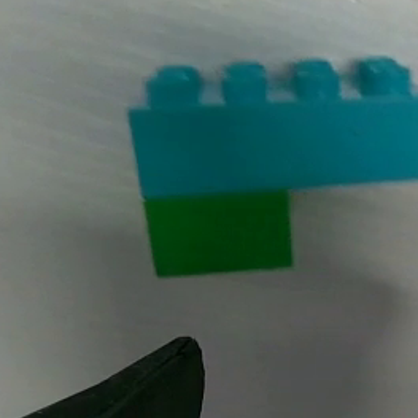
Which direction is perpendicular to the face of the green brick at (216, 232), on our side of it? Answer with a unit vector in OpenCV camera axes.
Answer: (-0.06, 0.35, -0.93)
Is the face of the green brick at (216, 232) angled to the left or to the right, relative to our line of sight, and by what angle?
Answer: 3 degrees left
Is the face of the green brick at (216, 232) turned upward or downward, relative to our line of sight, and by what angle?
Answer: 23 degrees down
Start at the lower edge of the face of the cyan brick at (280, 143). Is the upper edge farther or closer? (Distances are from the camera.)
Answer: Closer
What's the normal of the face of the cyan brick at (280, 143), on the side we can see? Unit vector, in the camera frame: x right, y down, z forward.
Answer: (-0.07, 0.31, -0.95)
